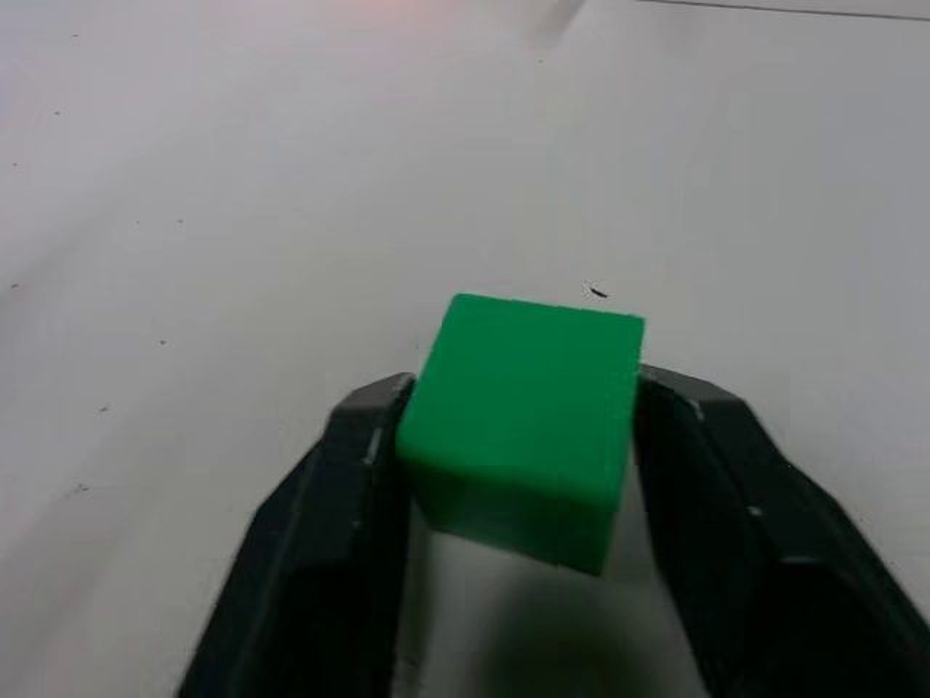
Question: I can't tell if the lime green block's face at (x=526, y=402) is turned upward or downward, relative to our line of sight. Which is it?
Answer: Upward.

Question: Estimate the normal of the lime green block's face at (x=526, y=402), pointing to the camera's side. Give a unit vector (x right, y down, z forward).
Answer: x=-0.14, y=-0.63, z=-0.76

